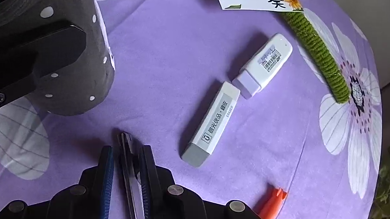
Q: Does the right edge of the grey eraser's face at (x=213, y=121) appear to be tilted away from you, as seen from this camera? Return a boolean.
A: true
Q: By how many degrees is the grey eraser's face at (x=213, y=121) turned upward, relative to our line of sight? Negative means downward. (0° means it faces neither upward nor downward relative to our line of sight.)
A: 16
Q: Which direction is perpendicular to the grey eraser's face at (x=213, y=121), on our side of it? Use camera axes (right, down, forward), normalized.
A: x=0.31, y=-0.30, z=-0.90
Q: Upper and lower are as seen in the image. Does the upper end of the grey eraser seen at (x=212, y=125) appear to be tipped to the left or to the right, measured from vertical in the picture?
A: right
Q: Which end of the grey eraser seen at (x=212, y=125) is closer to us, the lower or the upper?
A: lower
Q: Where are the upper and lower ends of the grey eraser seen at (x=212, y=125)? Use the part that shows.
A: (x=231, y=83) and (x=190, y=165)
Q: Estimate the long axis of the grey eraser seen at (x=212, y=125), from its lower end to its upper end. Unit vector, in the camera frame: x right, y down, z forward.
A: x=0.45, y=-0.81, z=0.38
